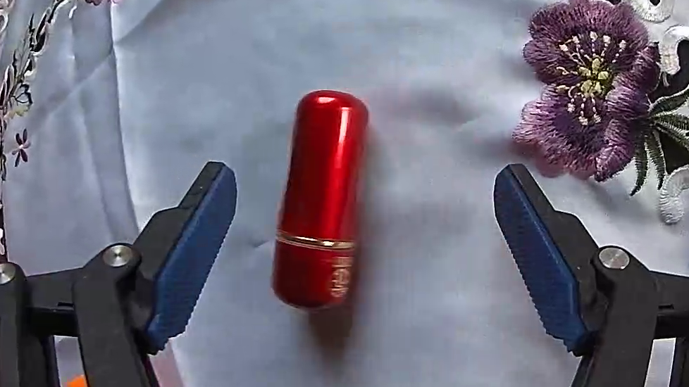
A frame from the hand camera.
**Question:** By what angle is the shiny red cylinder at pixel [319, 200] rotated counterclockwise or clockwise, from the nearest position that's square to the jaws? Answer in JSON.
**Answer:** {"direction": "clockwise", "degrees": 8}

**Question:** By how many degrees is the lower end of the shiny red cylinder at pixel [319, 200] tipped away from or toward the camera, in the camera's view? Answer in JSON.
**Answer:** {"direction": "away", "degrees": 2}

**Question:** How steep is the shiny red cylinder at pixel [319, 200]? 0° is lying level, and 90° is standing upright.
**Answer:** 2 degrees.

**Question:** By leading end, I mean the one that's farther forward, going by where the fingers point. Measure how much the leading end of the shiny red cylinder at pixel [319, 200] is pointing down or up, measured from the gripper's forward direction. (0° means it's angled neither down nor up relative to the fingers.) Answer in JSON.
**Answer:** {"direction": "up", "degrees": 57}

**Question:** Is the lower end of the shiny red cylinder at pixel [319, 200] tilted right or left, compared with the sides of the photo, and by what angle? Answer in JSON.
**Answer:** {"direction": "left", "degrees": 7}

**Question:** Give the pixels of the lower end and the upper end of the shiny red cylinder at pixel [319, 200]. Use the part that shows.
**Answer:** [306, 308] and [334, 91]

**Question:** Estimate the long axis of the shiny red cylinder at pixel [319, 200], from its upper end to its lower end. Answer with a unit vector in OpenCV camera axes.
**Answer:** [-0.12, 0.99, 0.02]

